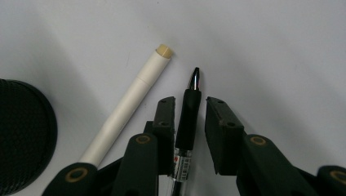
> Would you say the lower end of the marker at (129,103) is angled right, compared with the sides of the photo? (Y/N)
N
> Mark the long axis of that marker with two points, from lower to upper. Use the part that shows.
(86,165) and (168,47)
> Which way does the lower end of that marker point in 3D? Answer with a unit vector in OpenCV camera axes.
[-0.56, 0.83, -0.07]
